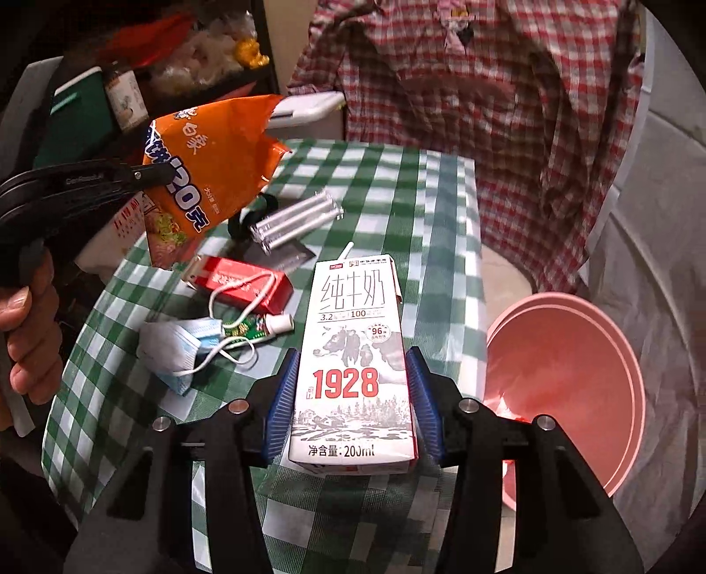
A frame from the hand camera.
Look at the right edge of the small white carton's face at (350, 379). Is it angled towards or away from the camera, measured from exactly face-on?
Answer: towards the camera
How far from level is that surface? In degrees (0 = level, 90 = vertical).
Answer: 11°
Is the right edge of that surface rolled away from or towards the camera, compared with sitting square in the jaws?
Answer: towards the camera
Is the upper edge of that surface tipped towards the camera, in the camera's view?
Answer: no
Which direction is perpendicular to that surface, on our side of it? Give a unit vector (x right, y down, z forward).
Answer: (-0.17, -0.73, -0.66)
